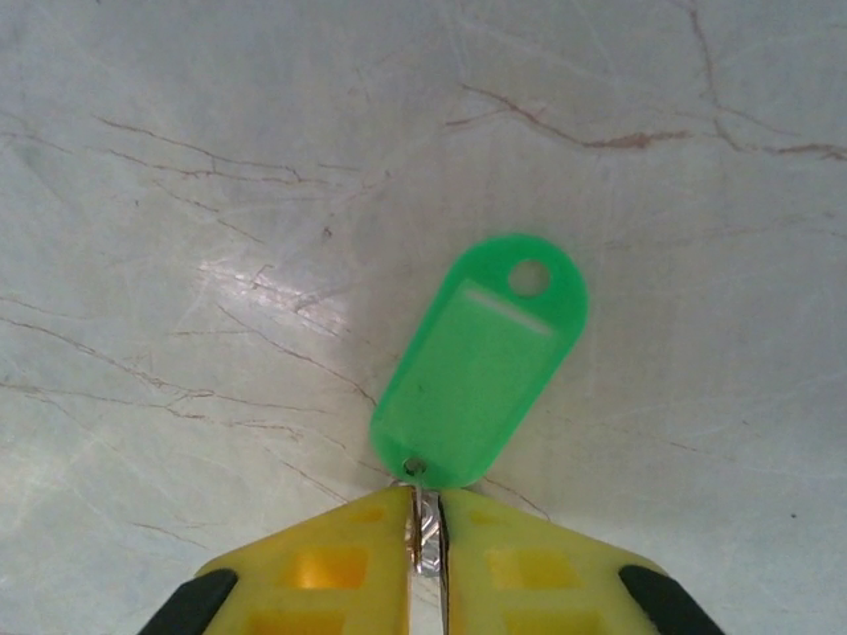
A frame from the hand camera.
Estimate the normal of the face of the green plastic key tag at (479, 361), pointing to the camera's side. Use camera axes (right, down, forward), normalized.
(-0.13, 0.40, -0.91)

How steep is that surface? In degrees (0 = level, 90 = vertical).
1 deg

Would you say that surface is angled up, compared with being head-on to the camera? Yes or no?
no

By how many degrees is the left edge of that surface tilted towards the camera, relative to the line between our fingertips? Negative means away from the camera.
-8

